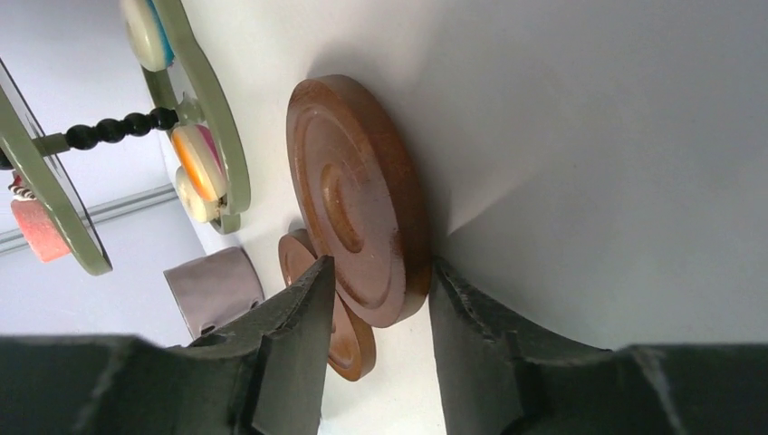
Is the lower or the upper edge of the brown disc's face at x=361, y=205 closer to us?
Upper
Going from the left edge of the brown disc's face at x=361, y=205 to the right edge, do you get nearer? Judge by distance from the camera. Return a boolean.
True
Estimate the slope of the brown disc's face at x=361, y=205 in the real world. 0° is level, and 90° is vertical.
3°
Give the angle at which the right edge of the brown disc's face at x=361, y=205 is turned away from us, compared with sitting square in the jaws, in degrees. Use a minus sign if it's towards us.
-55
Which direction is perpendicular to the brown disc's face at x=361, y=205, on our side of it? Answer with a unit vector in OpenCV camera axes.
x=-0.82, y=0.32, z=-0.47
